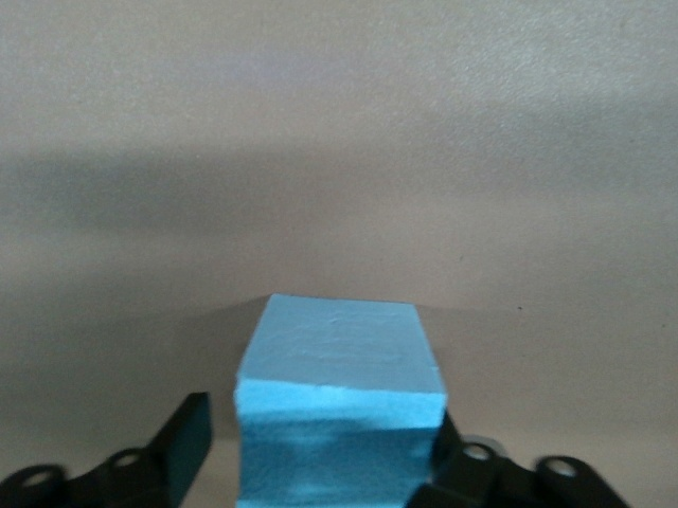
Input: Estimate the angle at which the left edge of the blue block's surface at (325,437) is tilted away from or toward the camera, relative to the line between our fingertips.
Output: Toward by 4°
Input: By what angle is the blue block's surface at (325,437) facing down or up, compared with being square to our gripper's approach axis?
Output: Down by 11°
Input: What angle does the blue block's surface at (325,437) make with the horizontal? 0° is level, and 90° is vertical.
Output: 4°
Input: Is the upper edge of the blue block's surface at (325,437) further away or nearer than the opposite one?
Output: Nearer
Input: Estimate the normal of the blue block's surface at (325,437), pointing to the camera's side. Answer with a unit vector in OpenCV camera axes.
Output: (0.08, 0.30, -0.95)
